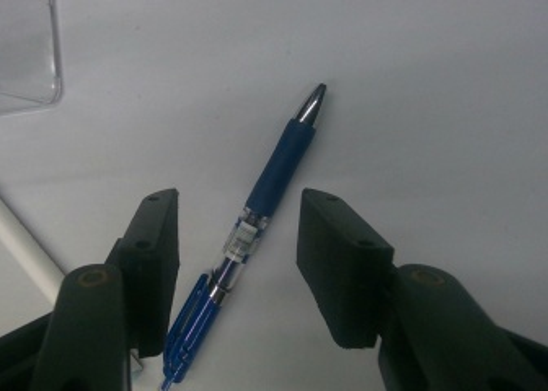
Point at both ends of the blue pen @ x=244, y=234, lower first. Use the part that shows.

x=159, y=388 and x=325, y=86

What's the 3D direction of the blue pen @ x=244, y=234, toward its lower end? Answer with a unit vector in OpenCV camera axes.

[-0.47, 0.87, 0.14]

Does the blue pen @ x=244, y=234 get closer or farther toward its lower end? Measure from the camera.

Farther.

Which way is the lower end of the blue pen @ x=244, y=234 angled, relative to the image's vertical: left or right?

Left.

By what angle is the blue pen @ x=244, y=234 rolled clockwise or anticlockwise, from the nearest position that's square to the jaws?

Clockwise by 25°.

